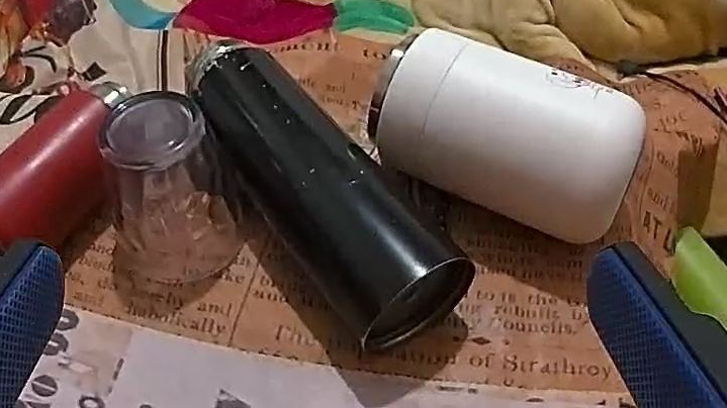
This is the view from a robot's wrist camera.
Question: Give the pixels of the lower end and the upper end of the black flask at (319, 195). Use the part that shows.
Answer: (433, 328) and (207, 58)

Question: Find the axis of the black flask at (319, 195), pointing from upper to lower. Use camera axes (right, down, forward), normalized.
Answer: x=0.57, y=0.64, z=-0.52

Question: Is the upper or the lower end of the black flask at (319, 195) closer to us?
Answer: The lower end.

